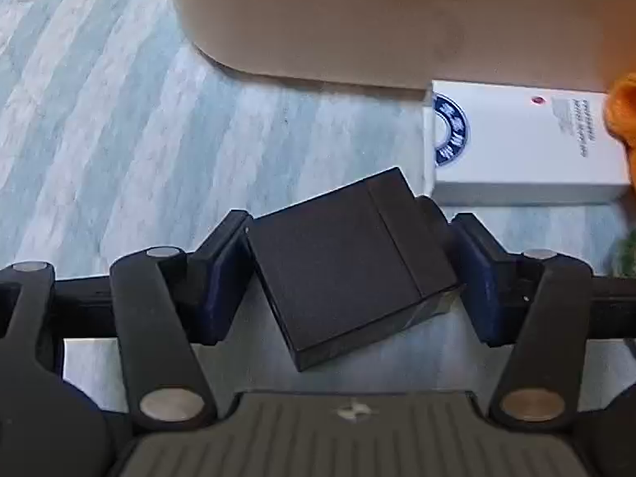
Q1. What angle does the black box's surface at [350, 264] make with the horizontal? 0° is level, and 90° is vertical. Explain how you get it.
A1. Normal (right, down, forward): x=-0.01, y=-0.32, z=-0.95
Up: x=0.04, y=-0.28, z=-0.96
Result: 4°

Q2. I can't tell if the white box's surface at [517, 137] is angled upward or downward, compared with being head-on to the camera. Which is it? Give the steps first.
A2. Normal (right, down, forward): x=0.01, y=-0.23, z=-0.97
Result: Upward

